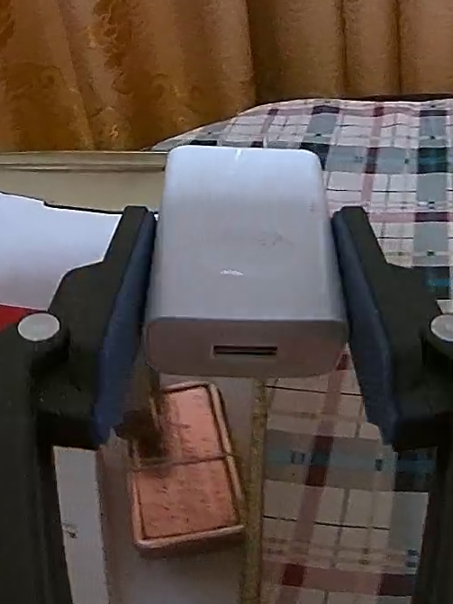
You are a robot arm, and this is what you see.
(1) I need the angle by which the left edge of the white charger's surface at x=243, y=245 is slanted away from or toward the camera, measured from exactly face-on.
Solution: Toward the camera by 4 deg
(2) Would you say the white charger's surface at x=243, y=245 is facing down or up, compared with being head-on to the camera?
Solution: Up
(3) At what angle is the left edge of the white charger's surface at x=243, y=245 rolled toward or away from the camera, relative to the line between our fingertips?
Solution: Toward the camera by 2 deg
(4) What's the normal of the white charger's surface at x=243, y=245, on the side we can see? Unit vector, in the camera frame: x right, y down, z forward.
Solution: [0.03, -0.56, -0.83]
